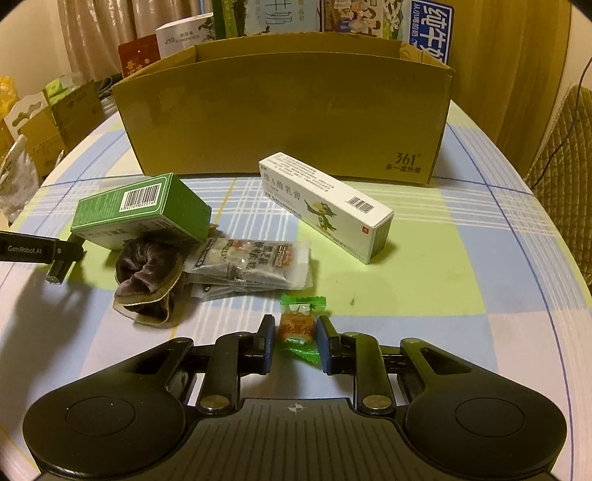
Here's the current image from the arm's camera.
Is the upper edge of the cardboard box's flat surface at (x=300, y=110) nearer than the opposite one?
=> yes
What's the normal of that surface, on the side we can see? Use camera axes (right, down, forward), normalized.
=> [-0.12, 0.75, -0.65]
